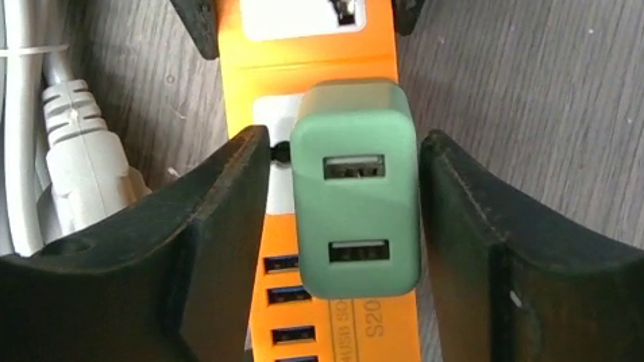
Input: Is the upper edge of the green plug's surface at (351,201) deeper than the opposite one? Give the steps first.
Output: Normal (right, down, forward): [-0.03, 0.24, -0.97]
Result: No.
